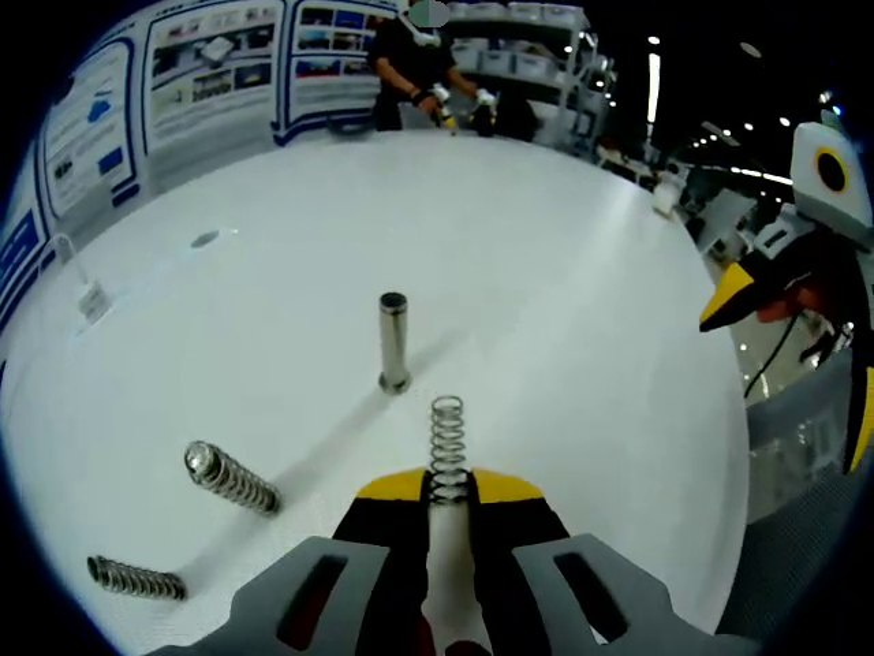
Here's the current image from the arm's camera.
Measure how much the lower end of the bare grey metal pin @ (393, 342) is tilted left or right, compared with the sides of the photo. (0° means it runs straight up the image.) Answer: 2 degrees right
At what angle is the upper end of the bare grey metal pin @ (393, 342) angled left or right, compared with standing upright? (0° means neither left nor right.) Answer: 1 degree left
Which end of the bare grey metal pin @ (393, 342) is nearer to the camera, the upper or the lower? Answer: the upper end
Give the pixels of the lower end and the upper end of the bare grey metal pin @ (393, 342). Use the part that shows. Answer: (395, 393) and (392, 291)
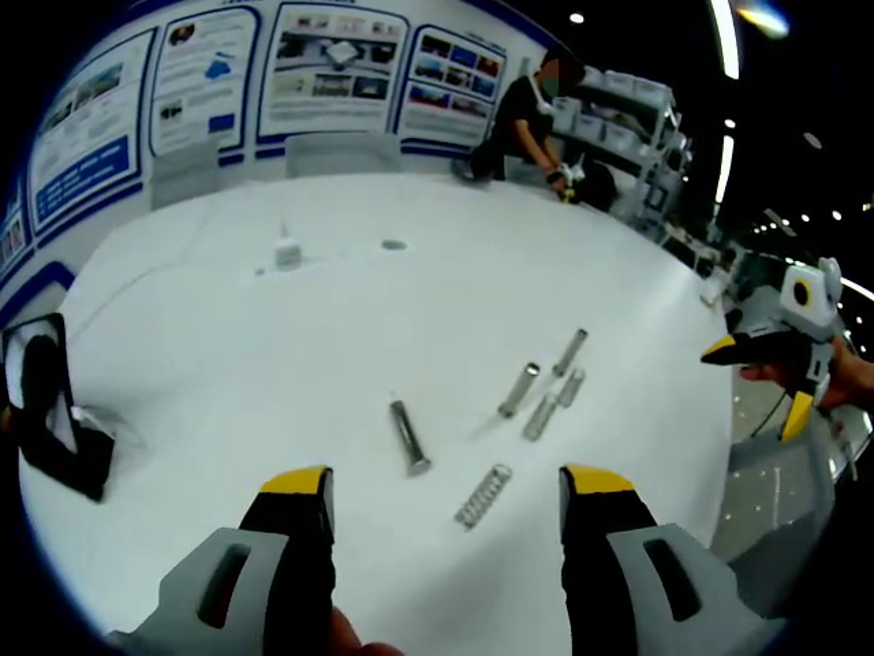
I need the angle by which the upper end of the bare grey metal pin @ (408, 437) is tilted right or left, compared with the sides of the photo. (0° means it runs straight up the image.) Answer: 21 degrees left
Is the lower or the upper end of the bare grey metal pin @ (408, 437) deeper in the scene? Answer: the upper end
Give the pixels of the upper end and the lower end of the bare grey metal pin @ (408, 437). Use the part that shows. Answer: (394, 401) and (422, 473)
